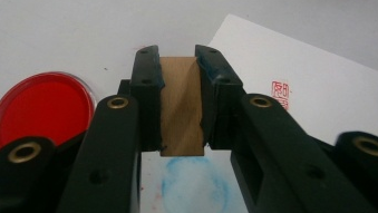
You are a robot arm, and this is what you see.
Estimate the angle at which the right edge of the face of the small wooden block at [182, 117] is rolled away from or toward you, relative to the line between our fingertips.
Away by 3°.

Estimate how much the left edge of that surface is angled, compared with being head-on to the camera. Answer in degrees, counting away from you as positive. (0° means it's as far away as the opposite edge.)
-7

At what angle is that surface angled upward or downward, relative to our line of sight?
Up by 6°.

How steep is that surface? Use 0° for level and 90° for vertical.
11°.

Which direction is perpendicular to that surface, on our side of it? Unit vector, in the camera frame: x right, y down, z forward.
x=0.14, y=-0.15, z=-0.98

